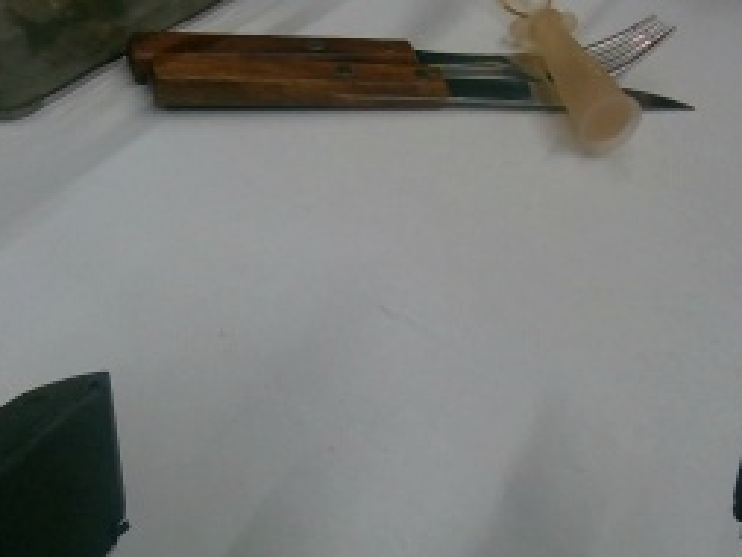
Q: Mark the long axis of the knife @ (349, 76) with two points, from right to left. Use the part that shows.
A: (564, 87) and (128, 65)
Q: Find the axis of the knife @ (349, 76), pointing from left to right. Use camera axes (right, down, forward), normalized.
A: (0.96, -0.04, 0.28)
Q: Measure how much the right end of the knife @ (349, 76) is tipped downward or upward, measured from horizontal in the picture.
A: 3 deg down
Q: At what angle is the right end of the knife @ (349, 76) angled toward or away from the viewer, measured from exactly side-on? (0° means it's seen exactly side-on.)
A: 16 deg away
